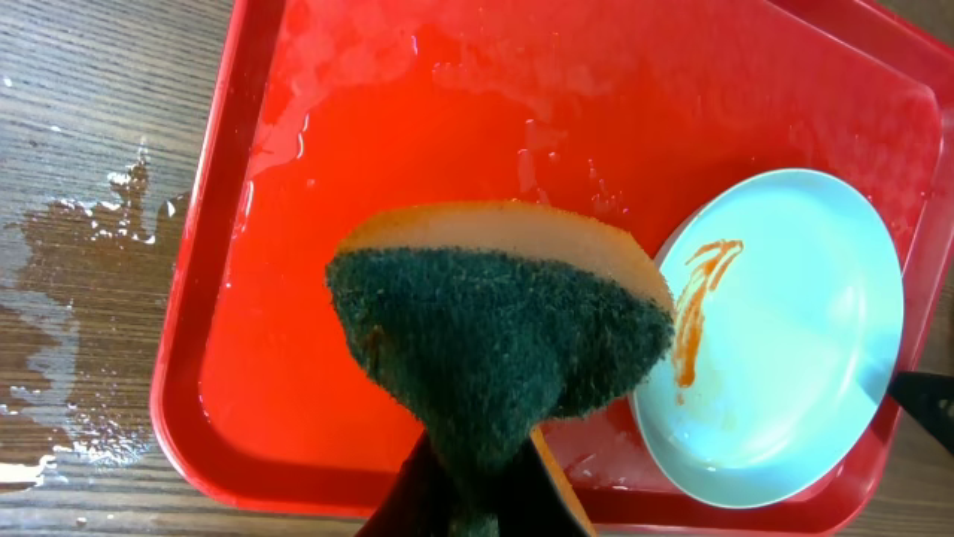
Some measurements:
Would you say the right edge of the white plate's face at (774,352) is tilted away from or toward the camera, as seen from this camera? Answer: Away from the camera.
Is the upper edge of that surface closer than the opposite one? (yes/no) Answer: Yes.
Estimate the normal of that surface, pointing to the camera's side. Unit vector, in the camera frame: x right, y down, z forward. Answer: (0.31, 0.15, -0.94)
